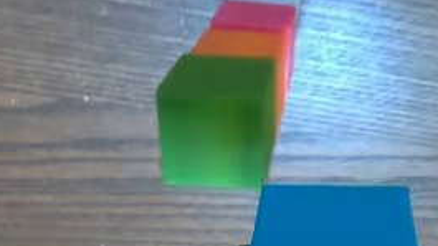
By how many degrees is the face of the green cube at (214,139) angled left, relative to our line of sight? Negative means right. 10
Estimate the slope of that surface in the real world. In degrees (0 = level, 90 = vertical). 4 degrees
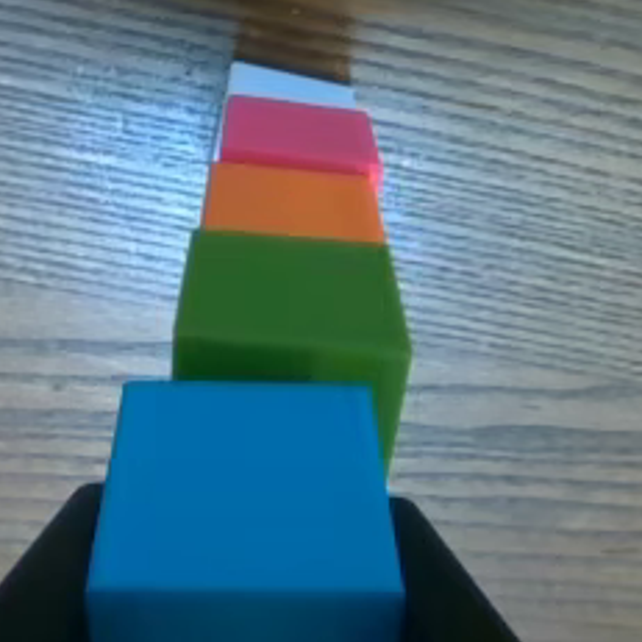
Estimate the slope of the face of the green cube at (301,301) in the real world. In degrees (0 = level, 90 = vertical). 82 degrees
